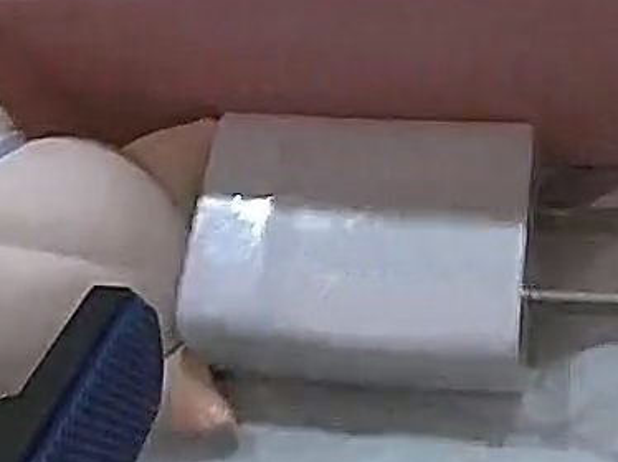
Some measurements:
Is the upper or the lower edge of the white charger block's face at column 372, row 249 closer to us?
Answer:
Lower
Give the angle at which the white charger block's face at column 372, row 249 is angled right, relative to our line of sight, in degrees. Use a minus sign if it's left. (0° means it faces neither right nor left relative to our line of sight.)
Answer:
-11
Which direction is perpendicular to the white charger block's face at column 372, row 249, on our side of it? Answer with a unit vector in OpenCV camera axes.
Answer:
[-0.24, -0.37, -0.90]
